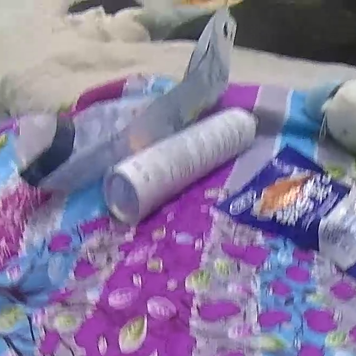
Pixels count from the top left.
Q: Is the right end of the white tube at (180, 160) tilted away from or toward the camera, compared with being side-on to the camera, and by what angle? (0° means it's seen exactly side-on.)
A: away from the camera by 44 deg
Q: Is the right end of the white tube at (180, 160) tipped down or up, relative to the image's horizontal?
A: up
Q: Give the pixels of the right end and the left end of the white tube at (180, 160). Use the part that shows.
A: (256, 118) and (109, 209)
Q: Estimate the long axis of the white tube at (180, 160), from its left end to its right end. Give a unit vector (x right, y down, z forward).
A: (0.65, -0.40, 0.64)
